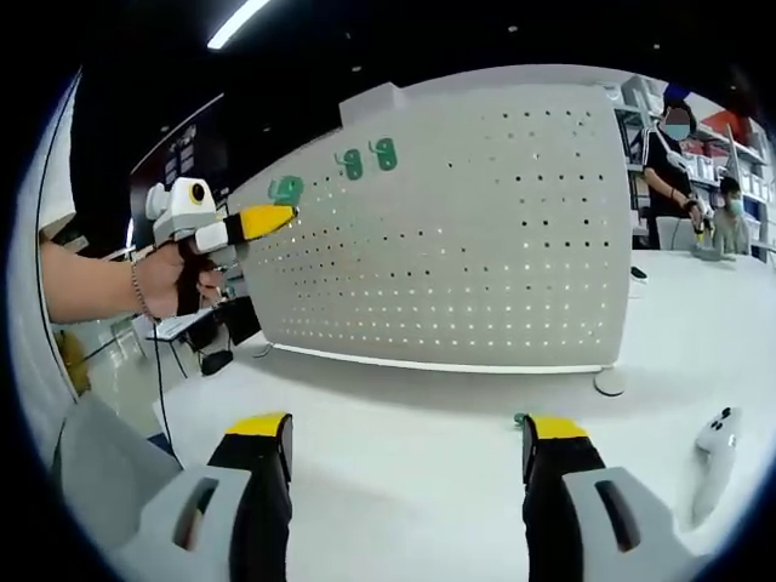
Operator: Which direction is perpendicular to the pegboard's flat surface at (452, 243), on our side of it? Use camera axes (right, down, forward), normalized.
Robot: (-0.45, 0.35, -0.82)
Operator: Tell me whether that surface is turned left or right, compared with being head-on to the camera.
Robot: Left.
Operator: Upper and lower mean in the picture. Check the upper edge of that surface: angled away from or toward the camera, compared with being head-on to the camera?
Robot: Toward.
